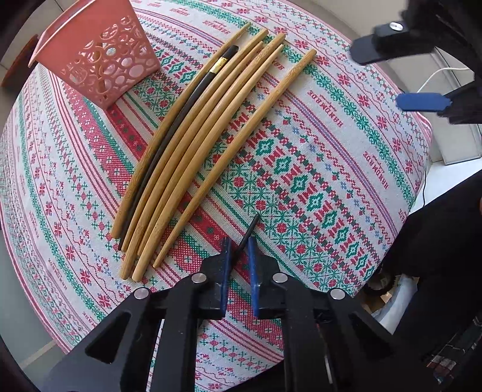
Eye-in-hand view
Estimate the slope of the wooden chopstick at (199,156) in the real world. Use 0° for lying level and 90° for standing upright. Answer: 1°
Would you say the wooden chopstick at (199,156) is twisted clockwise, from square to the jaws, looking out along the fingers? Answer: Yes
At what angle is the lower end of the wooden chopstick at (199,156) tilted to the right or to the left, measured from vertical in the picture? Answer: To the left by 32°
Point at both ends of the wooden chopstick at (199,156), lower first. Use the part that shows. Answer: (135,281) and (283,45)
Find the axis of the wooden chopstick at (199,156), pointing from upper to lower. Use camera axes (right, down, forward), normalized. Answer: [-0.51, 0.86, -0.05]
